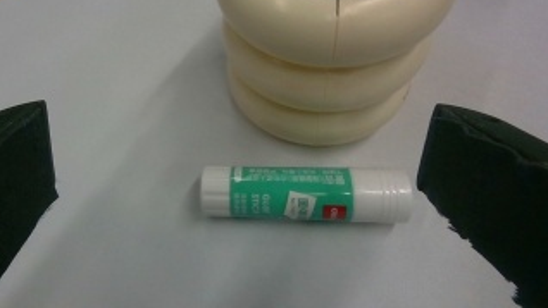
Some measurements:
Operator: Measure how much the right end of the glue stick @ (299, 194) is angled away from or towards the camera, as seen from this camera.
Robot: 5° away from the camera
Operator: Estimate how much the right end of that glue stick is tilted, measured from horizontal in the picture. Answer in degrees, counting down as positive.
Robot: 2
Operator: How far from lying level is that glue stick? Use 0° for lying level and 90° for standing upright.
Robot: 0°
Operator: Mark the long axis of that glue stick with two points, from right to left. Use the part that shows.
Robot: (412, 198) and (200, 190)
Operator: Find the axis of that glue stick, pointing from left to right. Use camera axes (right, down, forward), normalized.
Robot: [1.00, 0.01, 0.02]
